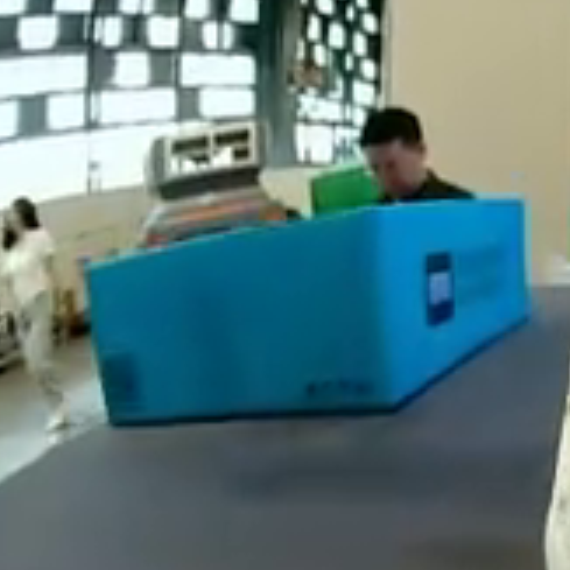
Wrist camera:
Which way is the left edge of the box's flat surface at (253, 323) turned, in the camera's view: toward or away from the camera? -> away
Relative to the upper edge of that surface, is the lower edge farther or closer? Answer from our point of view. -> farther
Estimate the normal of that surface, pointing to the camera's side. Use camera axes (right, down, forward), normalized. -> [-0.54, 0.16, -0.83]
